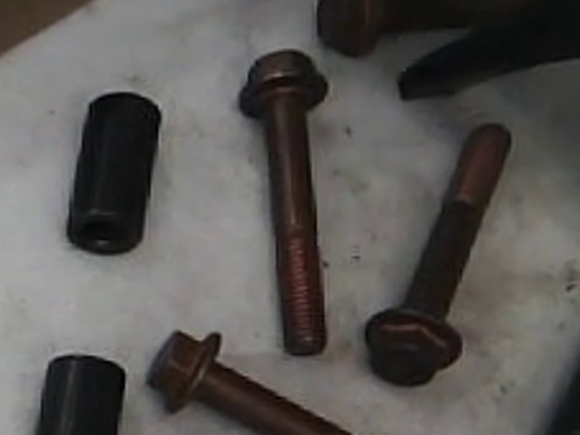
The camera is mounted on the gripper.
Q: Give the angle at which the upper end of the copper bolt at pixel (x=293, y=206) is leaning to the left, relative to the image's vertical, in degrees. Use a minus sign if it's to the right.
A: 5
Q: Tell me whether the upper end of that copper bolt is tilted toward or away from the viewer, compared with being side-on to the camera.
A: Away from the viewer.
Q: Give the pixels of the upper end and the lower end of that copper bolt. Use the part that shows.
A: (x=280, y=51) and (x=305, y=355)
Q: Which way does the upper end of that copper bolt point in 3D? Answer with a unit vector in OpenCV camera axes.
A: (-0.10, -0.86, 0.50)
